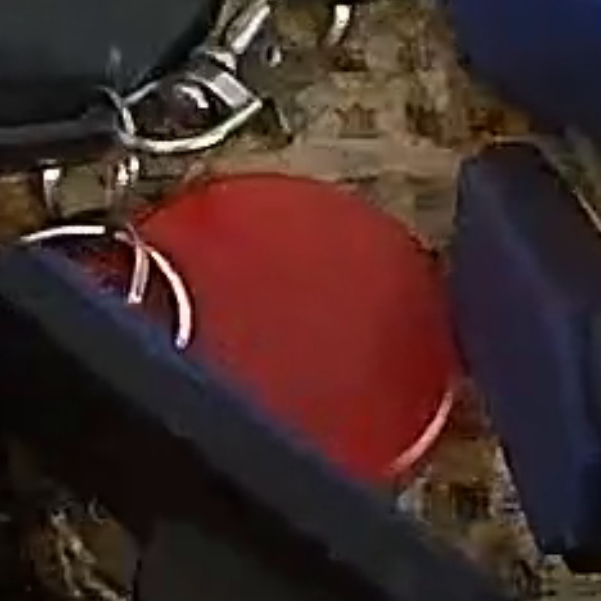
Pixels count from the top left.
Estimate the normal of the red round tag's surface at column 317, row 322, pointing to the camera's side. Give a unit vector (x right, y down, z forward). [0.16, -0.42, -0.90]
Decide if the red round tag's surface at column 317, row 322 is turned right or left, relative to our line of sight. Right
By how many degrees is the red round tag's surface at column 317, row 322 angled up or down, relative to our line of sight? 24° up
